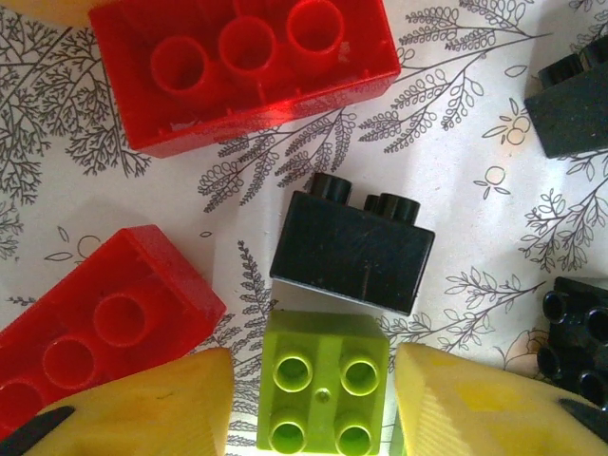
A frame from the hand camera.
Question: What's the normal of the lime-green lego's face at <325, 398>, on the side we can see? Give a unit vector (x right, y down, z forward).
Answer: [0.01, 0.07, -1.00]

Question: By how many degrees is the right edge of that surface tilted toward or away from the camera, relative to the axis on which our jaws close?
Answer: 1° away.

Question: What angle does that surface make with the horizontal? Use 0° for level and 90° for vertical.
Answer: 1°.

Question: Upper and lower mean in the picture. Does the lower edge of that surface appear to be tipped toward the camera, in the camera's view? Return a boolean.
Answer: False

